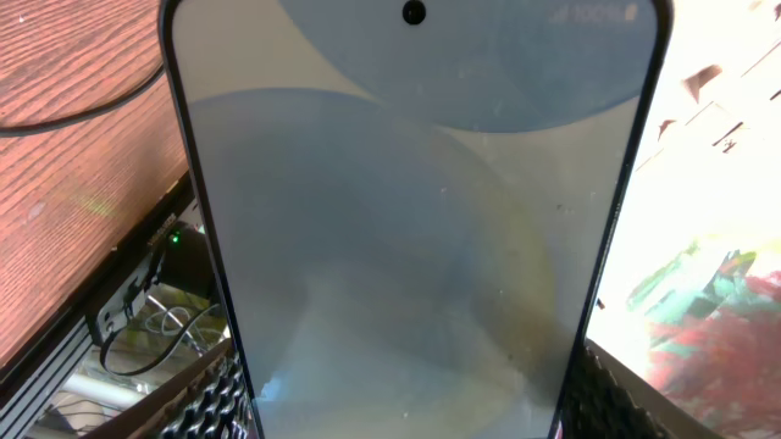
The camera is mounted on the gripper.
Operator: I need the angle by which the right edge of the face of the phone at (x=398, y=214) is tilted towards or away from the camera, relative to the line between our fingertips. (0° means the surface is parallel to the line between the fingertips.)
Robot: 2 degrees towards
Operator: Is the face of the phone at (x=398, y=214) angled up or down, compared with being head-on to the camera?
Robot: Down
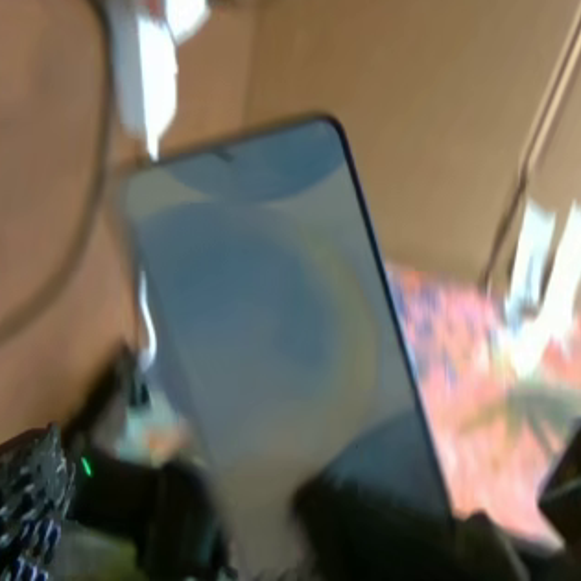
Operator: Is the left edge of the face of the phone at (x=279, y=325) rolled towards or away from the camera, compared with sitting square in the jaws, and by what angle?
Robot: 6 degrees towards
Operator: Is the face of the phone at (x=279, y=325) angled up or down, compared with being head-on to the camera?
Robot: Down
